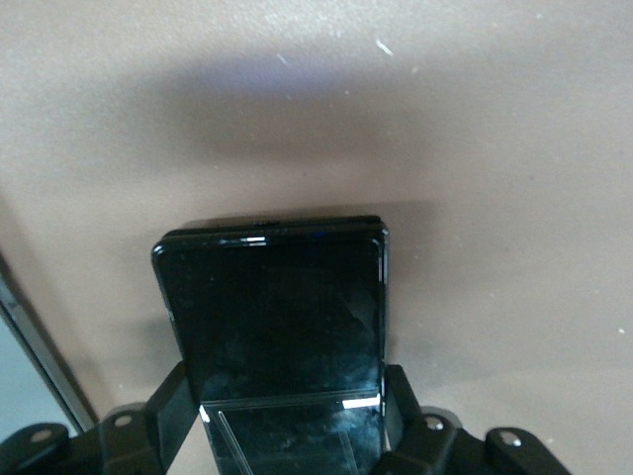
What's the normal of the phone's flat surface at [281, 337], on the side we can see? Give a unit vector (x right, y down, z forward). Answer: (-0.02, 0.39, -0.92)
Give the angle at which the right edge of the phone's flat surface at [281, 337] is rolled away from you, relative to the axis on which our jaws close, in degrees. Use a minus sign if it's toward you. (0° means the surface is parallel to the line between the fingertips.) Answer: -1
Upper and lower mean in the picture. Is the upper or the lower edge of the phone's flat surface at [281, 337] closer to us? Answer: Upper.
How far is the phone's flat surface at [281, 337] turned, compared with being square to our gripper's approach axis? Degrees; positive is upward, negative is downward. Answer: -17
